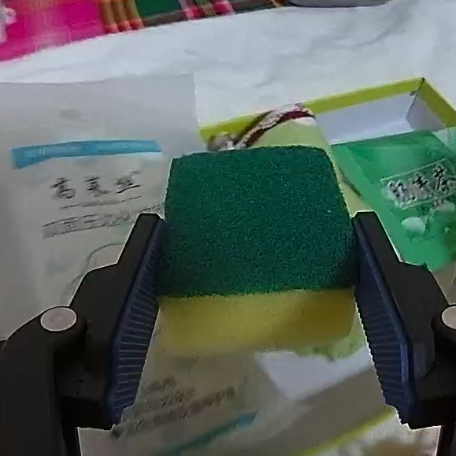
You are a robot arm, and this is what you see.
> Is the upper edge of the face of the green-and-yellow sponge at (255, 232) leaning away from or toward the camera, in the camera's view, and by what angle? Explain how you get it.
Normal (right, down, forward): [-0.08, -0.62, -0.78]
Result: Away by 38°.
